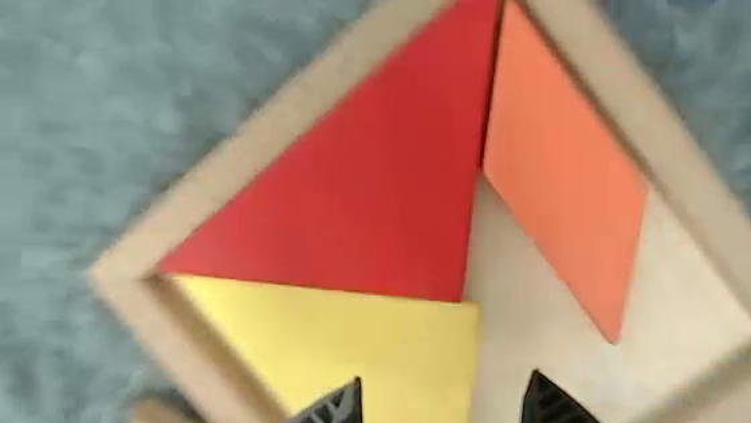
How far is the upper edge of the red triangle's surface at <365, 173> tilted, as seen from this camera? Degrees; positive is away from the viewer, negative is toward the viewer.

-3

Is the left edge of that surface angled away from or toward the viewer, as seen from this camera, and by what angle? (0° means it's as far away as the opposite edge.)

away by 7°

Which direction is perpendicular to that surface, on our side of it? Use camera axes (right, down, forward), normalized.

x=-0.10, y=0.12, z=-0.99

